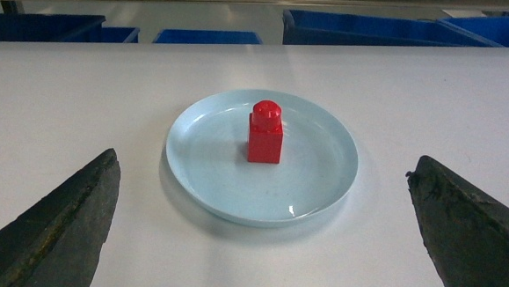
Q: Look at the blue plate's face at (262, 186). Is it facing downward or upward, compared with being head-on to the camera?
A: Upward
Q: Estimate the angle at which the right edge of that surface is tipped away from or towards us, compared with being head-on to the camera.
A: 4 degrees away from us
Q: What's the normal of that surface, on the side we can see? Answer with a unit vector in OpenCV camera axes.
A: x=0.04, y=-0.74, z=-0.67
